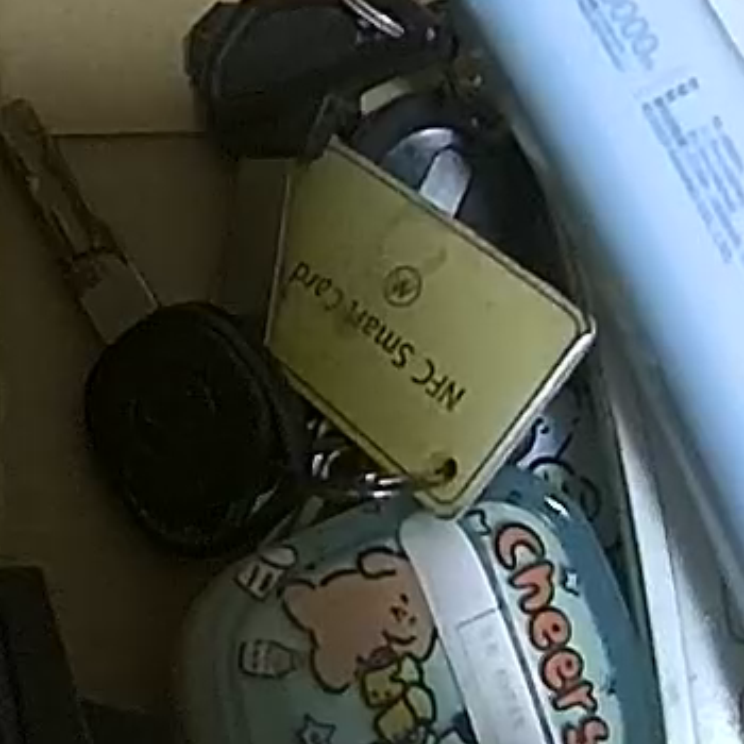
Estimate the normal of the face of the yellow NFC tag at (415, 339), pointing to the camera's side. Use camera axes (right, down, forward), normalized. x=-0.42, y=-0.02, z=-0.91
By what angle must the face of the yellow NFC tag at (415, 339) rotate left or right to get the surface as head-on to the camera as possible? turn it 23 degrees right
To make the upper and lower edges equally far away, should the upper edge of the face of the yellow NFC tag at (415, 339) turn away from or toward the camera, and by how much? turn it 2 degrees toward the camera
